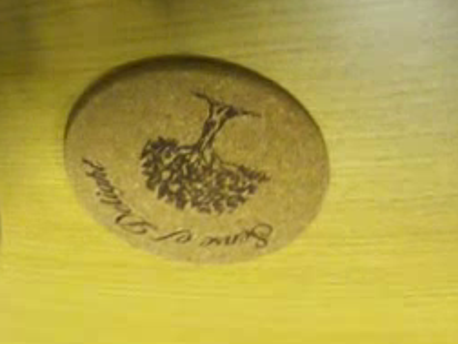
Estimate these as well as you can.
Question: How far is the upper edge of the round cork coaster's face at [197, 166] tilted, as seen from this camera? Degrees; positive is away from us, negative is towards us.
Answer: -38

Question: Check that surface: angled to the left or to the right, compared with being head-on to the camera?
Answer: Left.

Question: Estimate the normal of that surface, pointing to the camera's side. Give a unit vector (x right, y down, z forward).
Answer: [-0.12, 0.62, -0.78]

